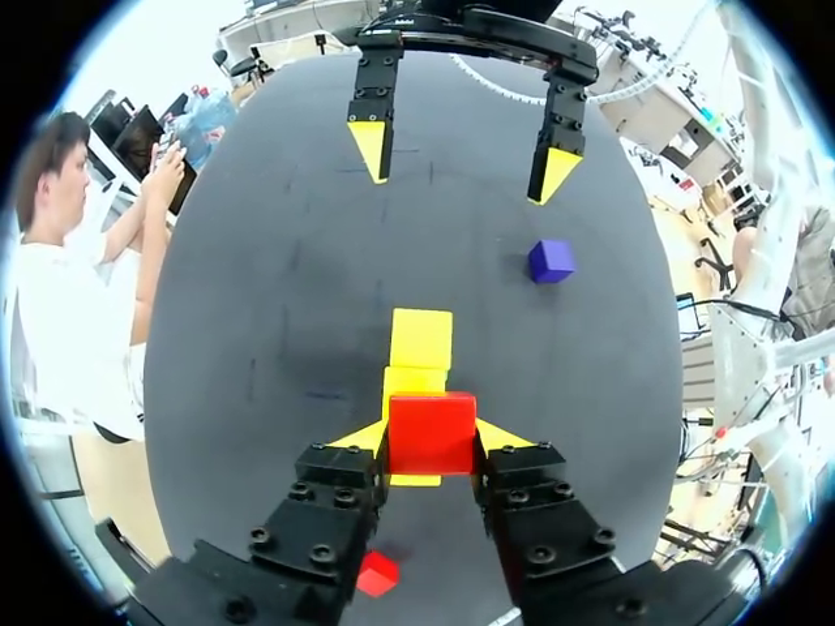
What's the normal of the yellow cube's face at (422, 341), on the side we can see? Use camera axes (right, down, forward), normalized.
(0.00, -0.24, -0.97)

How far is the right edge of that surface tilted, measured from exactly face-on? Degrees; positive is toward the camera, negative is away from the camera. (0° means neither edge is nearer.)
-1

